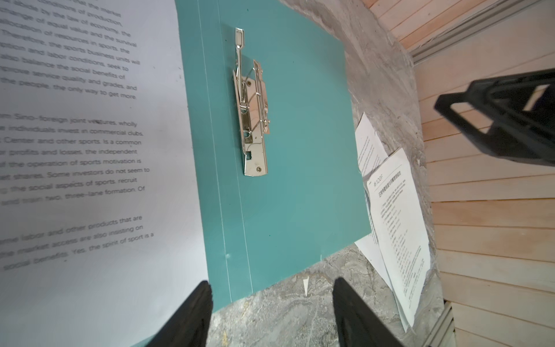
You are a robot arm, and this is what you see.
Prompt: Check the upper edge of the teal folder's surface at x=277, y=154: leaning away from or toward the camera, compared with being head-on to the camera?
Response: Away

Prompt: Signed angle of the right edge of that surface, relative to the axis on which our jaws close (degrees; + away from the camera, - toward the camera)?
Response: 37

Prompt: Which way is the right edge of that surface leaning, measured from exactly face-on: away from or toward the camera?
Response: Away

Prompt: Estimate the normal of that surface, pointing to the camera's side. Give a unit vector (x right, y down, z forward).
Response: x=0.63, y=-0.13, z=-0.77

